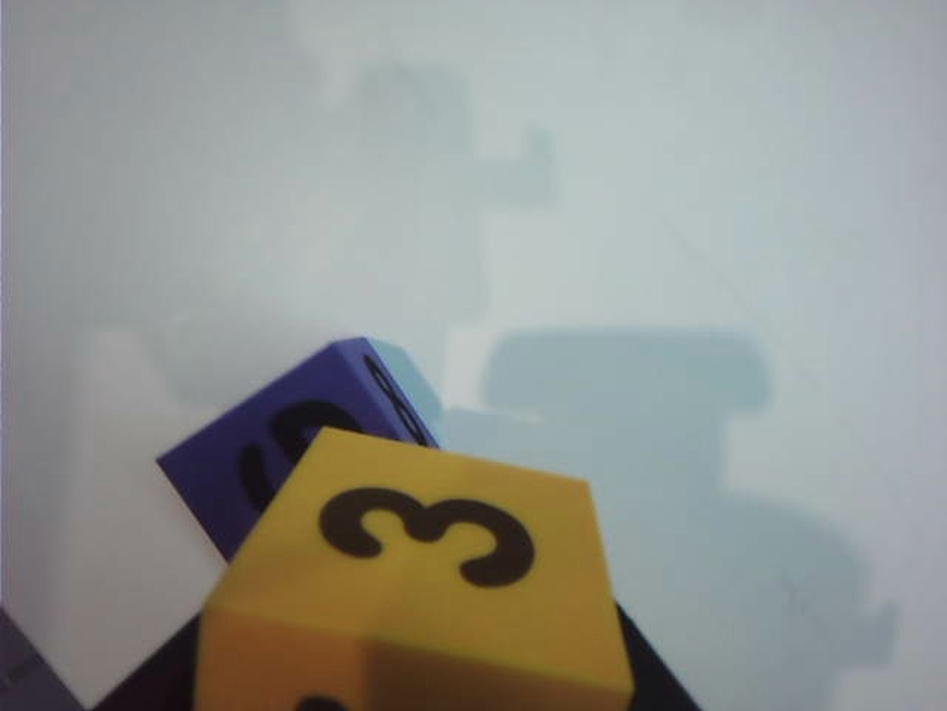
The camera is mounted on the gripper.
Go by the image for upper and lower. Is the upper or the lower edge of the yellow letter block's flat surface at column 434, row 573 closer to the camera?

The lower edge

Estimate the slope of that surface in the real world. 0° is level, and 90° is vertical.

77°

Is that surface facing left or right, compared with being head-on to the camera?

Right

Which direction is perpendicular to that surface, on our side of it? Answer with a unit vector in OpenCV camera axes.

x=0.14, y=-0.95, z=-0.28

